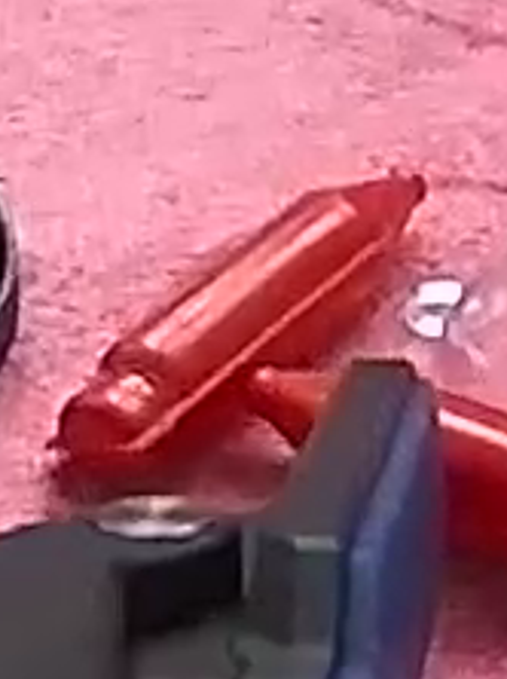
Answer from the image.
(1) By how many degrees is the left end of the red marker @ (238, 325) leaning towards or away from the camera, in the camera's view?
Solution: 34 deg towards the camera
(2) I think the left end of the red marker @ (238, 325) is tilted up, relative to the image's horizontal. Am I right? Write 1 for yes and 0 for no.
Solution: 0
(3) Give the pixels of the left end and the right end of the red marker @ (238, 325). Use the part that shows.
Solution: (58, 471) and (419, 177)
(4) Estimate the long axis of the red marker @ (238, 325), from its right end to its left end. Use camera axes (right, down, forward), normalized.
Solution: (-0.64, 0.53, -0.55)
